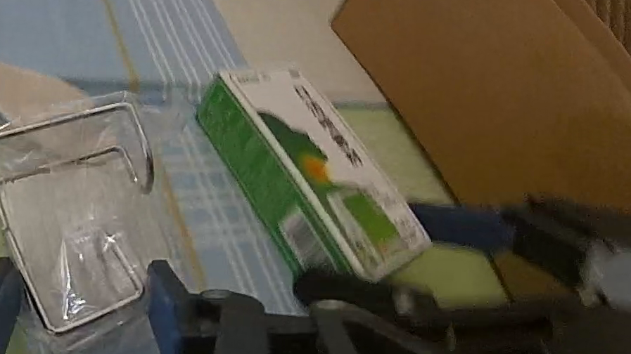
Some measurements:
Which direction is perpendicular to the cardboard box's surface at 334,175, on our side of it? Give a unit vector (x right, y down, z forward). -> (0.49, -0.58, -0.65)
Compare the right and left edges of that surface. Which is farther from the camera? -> right
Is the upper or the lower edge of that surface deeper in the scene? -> upper
